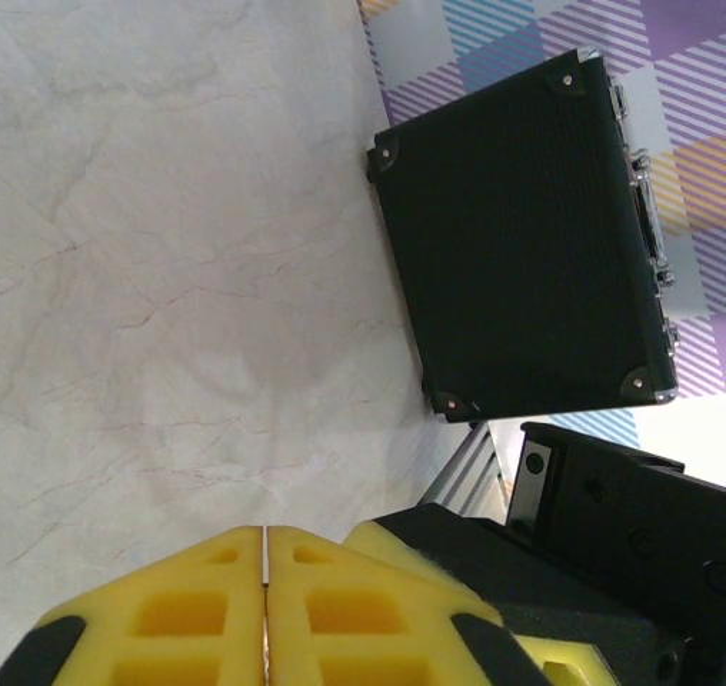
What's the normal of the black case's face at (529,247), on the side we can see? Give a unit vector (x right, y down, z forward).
[-0.45, 0.24, -0.86]
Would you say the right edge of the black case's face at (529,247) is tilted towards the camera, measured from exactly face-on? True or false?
True
